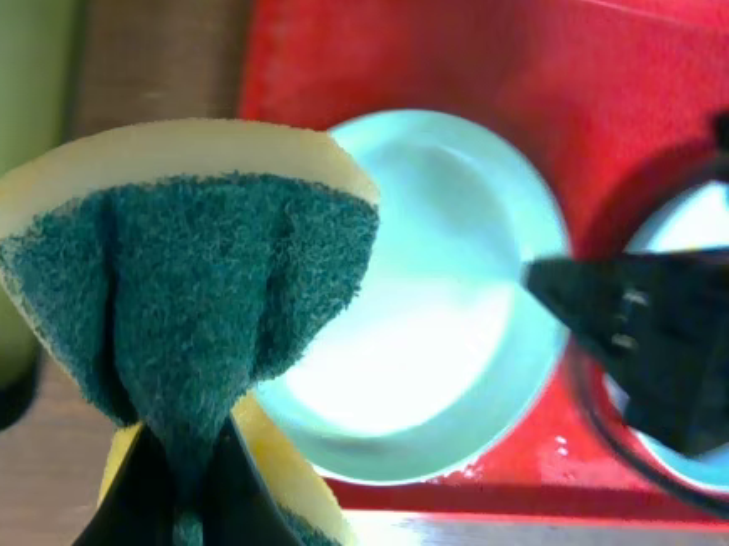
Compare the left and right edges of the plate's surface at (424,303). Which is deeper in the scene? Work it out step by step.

Normal (right, down, forward): x=0.44, y=0.15, z=-0.88
Result: The right edge

